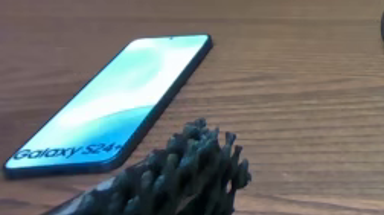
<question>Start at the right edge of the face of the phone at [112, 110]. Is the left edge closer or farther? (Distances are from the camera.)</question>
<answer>farther</answer>
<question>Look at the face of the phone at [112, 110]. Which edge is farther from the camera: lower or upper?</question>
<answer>upper</answer>
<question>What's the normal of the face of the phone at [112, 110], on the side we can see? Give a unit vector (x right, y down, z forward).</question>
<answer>[-0.31, -0.77, -0.55]</answer>
